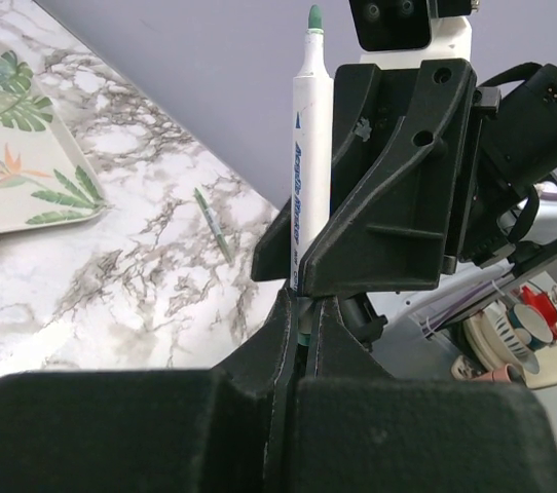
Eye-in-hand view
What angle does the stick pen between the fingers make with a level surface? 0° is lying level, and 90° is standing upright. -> 47 degrees
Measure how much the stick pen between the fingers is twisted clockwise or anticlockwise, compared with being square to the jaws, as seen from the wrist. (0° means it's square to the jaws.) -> Clockwise by 5 degrees
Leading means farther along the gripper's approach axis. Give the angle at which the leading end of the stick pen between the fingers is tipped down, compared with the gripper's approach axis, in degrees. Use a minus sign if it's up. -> -57
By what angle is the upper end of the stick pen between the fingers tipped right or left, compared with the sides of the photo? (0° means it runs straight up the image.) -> Right by 3 degrees
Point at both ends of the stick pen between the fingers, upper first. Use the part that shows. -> <319, 6> and <302, 290>
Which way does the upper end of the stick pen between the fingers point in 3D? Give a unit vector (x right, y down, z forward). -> (0.04, -0.96, -0.29)
